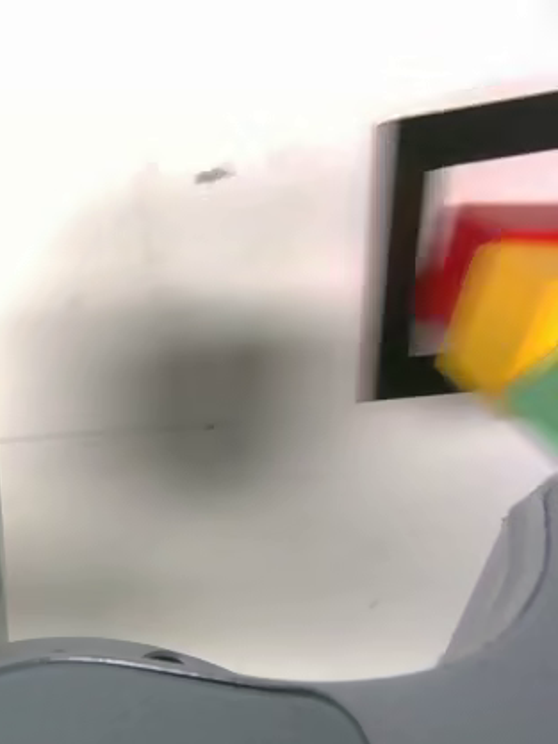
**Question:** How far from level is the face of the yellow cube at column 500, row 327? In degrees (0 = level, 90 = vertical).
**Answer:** 89 deg

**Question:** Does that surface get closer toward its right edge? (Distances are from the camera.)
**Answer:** Yes

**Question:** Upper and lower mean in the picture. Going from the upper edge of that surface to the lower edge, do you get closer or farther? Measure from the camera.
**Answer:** Closer

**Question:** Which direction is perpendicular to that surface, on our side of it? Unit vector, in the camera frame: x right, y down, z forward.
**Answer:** [-0.96, -0.09, -0.25]

